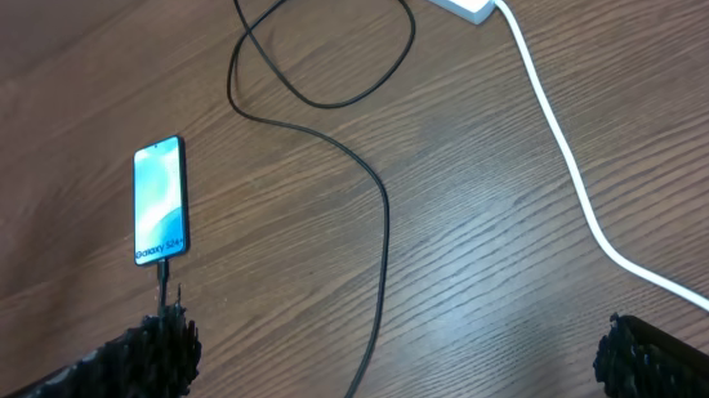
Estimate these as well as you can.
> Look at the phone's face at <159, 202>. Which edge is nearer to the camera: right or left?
Right.
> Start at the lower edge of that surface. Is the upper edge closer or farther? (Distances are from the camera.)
Farther.
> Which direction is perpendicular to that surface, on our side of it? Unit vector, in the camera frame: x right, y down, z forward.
[-0.39, -0.23, -0.89]
